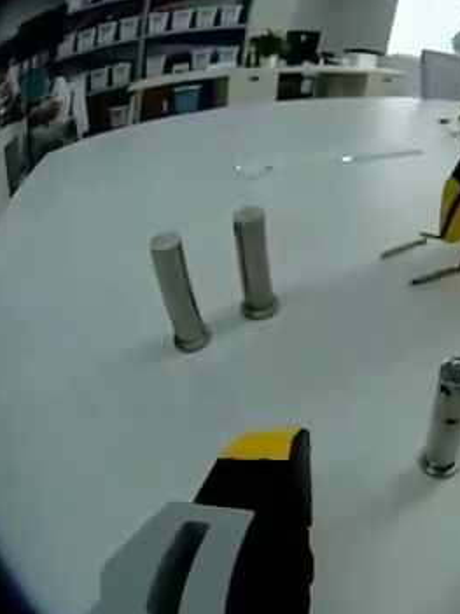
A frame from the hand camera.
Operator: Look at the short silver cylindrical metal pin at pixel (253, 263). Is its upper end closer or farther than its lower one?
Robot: Closer
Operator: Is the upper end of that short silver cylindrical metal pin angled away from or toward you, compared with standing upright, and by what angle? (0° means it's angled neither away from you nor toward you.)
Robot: Away by 1 degree
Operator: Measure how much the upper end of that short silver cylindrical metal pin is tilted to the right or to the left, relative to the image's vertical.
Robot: Left by 7 degrees
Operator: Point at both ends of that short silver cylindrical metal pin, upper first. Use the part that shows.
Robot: (248, 206) and (262, 319)
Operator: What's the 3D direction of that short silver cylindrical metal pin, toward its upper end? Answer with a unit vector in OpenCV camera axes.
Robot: (-0.19, -0.79, -0.59)
